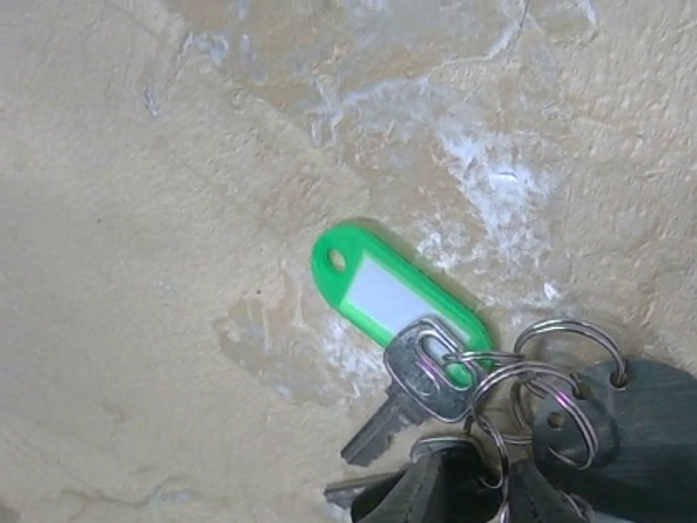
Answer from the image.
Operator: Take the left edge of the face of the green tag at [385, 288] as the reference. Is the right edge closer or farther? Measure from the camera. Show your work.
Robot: Normal (right, down, forward): x=-0.51, y=0.24, z=-0.83
Result: Closer
